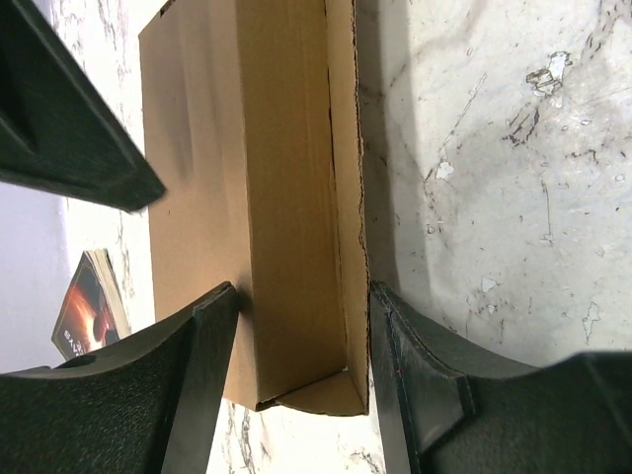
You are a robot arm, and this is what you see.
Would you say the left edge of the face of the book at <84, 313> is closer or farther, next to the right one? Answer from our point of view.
farther

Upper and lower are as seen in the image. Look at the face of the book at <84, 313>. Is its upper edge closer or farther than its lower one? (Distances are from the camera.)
closer

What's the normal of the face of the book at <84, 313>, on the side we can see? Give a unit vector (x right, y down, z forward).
x=-0.63, y=0.15, z=-0.76

